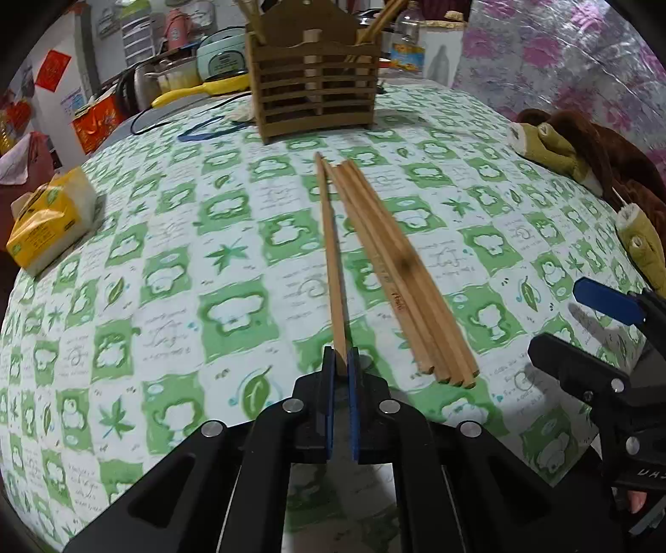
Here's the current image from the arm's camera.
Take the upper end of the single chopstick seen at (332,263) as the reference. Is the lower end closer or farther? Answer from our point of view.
closer
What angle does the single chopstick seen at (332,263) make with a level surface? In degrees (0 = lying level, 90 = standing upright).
1 degree
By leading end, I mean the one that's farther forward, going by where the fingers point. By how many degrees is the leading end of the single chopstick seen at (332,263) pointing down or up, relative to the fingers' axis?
up by 42 degrees
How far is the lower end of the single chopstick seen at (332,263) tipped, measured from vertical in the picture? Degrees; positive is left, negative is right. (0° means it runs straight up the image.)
-6
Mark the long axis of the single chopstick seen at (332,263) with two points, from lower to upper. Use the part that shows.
(344,375) and (321,152)
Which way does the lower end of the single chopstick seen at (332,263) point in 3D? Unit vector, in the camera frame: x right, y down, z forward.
x=0.08, y=0.80, z=-0.59
